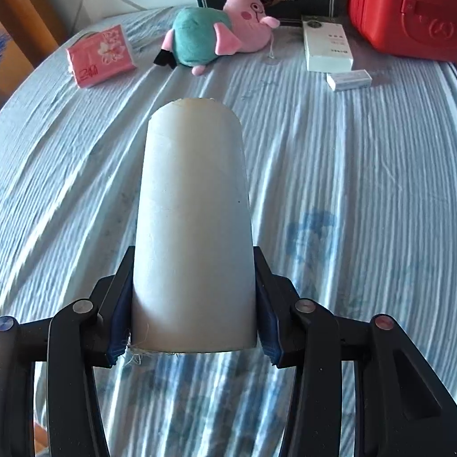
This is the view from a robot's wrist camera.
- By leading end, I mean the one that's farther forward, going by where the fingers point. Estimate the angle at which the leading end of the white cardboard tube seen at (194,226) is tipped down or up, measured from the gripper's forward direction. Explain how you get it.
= Ends: upper (194,98); lower (193,354)
Axis, lower to upper (right, down, forward): [-0.05, -0.94, 0.34]
Fingers: [-0.12, -0.41, 0.90]
Result: up by 45°
